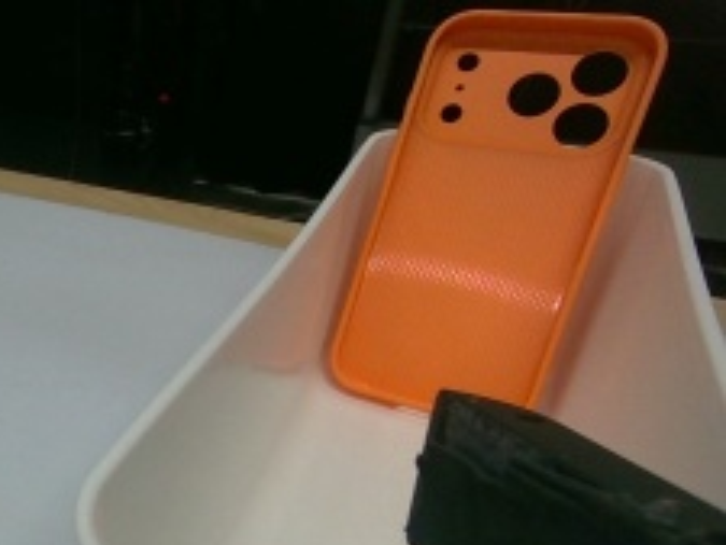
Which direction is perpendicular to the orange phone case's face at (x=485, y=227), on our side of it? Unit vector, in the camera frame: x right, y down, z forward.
[-0.03, -0.18, -0.98]
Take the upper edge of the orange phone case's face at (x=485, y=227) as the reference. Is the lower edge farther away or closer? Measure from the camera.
closer
